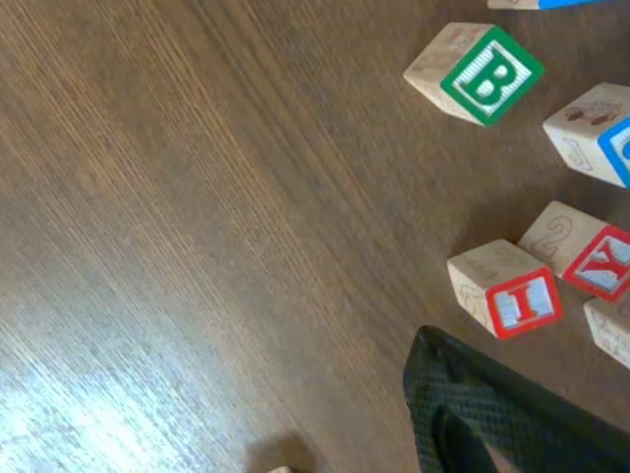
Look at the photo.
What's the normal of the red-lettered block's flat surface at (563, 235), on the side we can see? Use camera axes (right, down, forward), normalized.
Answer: x=-0.76, y=-0.40, z=-0.52
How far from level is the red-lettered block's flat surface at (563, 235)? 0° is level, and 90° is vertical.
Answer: 86°
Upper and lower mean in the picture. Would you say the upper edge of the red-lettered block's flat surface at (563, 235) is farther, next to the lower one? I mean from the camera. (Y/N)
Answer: Y
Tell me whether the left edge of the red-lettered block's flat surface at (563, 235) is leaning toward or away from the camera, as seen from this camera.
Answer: away from the camera
